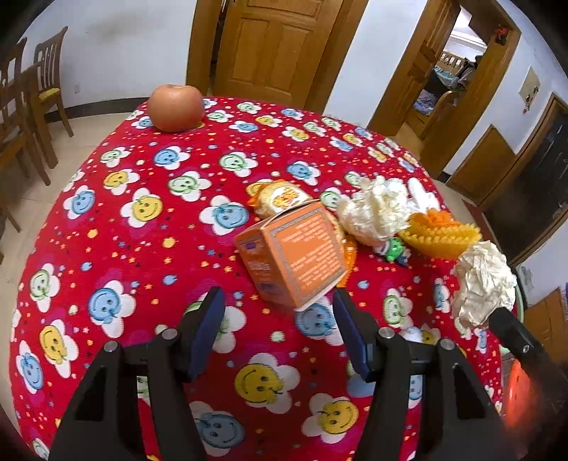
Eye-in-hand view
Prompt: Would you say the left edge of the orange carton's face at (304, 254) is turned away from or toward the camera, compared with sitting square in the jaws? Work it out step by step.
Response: Normal (right, down, forward): [0.49, -0.15, -0.86]
Line between the fingertips: [1.00, 0.01, 0.03]
Result: Toward.

